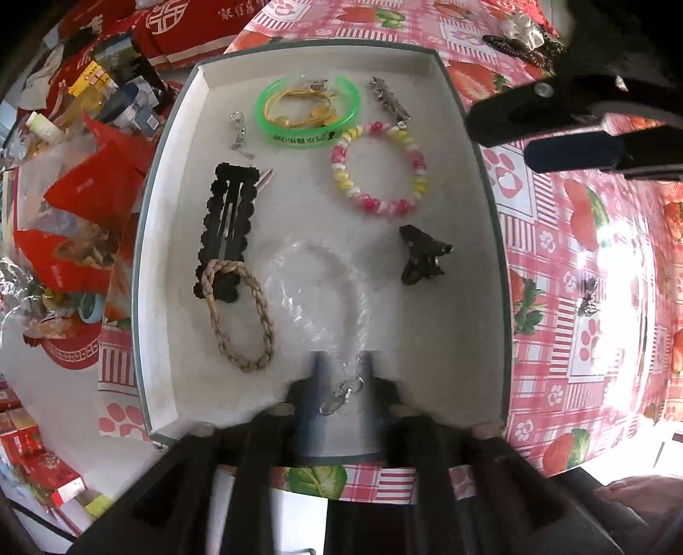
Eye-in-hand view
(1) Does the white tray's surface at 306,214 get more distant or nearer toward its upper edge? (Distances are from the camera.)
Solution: More distant.
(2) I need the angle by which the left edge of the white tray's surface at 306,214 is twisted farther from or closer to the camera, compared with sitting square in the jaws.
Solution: 0 deg.
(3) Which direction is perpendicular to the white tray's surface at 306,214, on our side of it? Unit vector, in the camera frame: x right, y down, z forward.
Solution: x=0.00, y=-0.15, z=-0.99
